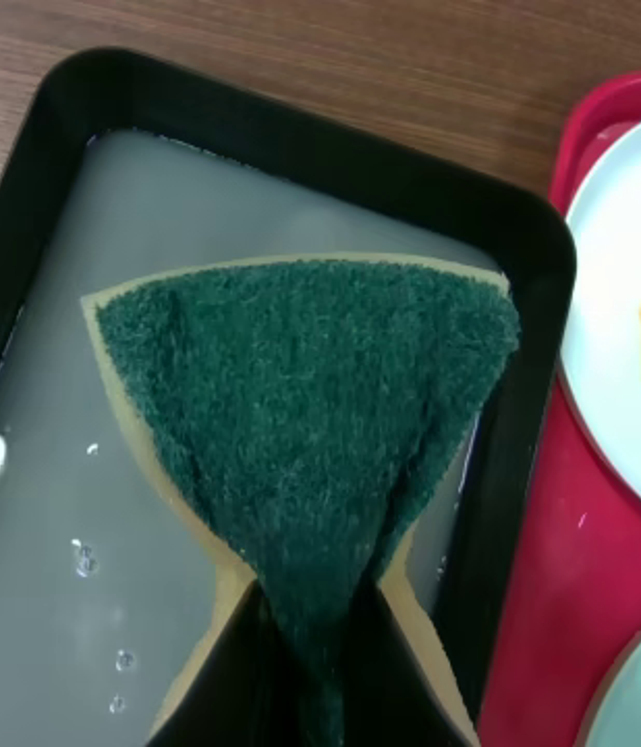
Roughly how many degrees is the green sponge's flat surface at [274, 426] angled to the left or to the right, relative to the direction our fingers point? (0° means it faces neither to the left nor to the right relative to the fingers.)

1° to the left

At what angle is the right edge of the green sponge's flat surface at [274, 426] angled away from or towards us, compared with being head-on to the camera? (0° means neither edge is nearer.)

4° towards us

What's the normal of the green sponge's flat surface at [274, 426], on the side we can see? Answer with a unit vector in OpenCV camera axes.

x=-0.01, y=-0.05, z=-1.00

